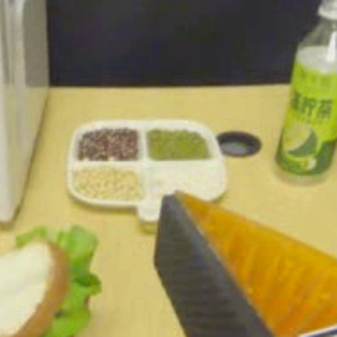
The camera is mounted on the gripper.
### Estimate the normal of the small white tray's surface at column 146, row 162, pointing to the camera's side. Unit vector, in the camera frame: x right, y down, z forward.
[0.08, -0.81, -0.58]

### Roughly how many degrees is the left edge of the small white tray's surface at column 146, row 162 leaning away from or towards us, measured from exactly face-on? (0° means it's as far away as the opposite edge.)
towards us by 6 deg

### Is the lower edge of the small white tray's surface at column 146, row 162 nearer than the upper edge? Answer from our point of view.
yes

